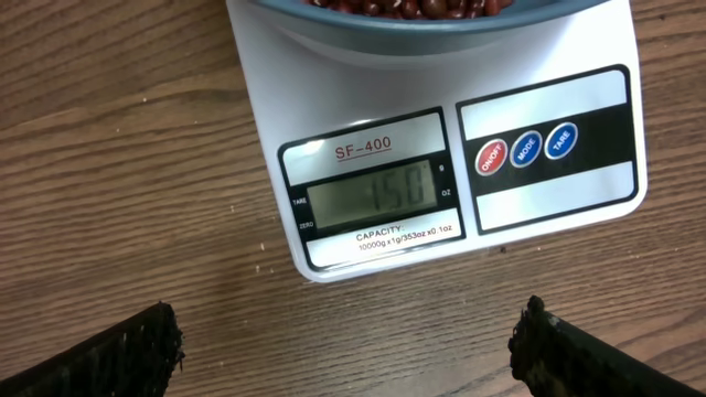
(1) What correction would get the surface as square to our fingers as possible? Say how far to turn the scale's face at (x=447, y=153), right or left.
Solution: 0 degrees
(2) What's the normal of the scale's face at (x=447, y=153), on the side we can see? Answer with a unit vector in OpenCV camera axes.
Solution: (-0.01, 0.17, -0.98)
